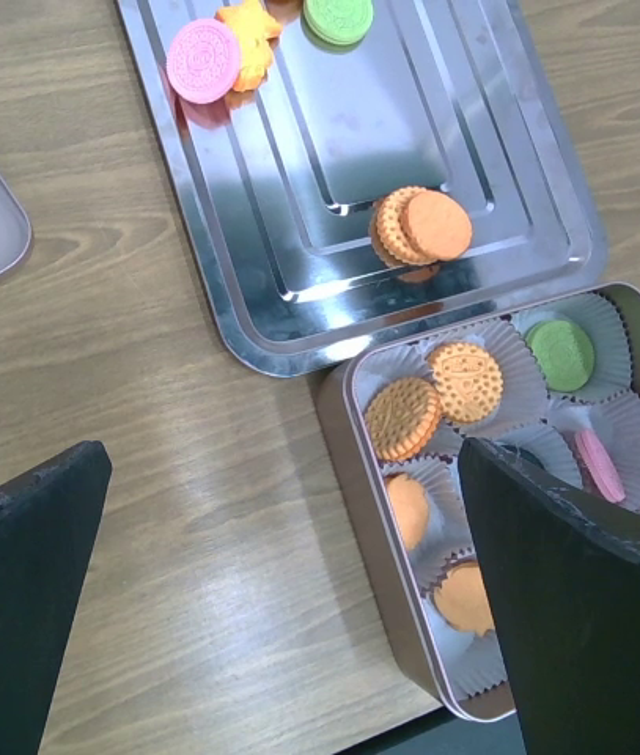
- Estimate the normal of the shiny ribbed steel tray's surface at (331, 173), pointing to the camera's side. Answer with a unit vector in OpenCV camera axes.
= x=0.27, y=-0.16, z=-0.95
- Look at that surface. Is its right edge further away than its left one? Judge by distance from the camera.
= yes
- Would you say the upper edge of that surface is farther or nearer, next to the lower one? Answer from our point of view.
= farther
